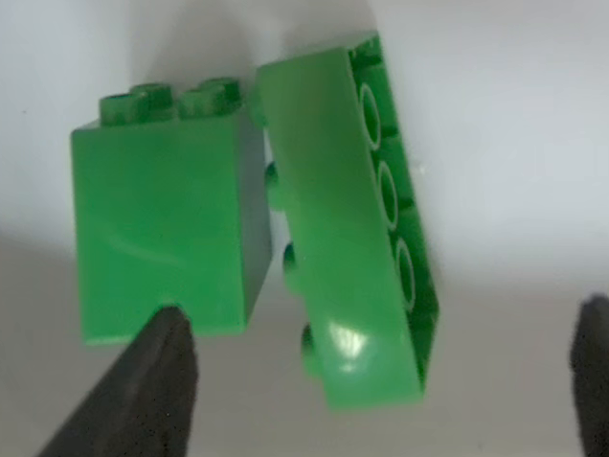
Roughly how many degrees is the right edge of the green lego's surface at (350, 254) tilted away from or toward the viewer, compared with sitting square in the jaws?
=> 4° toward
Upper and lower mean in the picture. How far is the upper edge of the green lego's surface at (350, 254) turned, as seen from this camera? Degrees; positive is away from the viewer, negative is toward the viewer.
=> -23
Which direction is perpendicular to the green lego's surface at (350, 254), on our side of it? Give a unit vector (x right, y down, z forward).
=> (-0.17, 0.36, -0.92)
